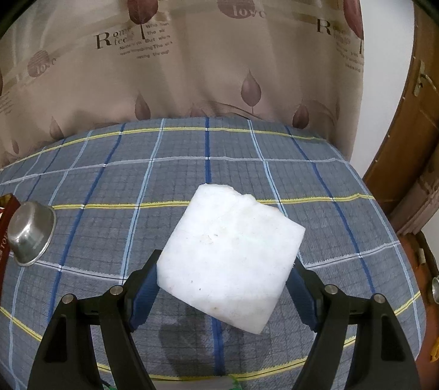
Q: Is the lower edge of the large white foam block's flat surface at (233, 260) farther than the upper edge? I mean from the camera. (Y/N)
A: N
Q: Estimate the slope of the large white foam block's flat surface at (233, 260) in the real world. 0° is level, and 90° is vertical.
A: 14 degrees.
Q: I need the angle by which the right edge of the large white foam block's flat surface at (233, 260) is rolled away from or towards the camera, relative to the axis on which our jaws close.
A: 1 degree away from the camera.
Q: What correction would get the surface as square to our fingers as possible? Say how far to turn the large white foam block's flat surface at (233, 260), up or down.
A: Turn it 42 degrees down.
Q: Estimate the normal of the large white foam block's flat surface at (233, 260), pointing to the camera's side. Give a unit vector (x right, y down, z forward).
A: [0.00, -0.50, -0.86]
